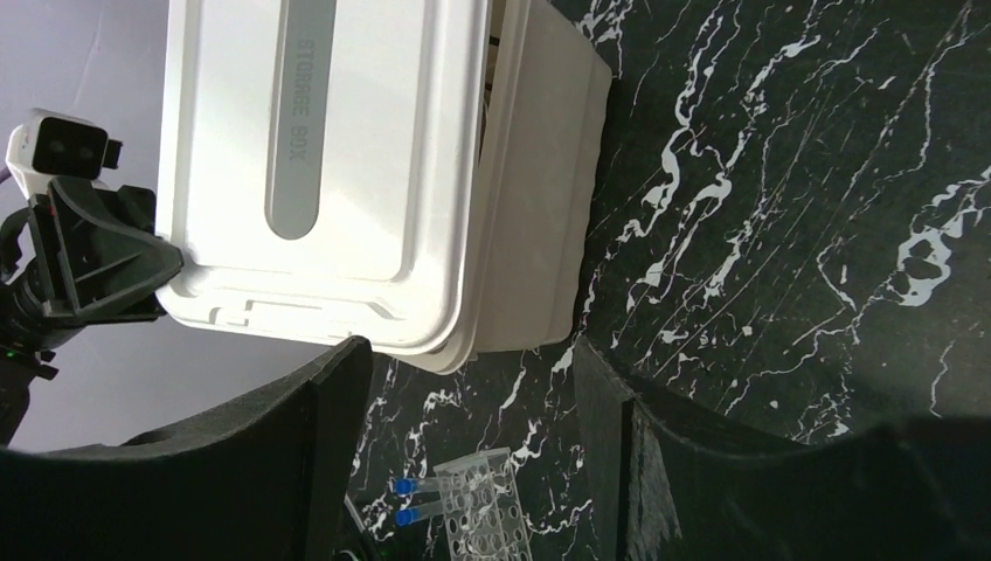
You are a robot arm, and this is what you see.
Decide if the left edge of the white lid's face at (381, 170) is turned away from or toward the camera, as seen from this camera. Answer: away from the camera
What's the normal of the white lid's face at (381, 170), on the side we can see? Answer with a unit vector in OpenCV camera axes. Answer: (-0.28, 0.01, -0.96)
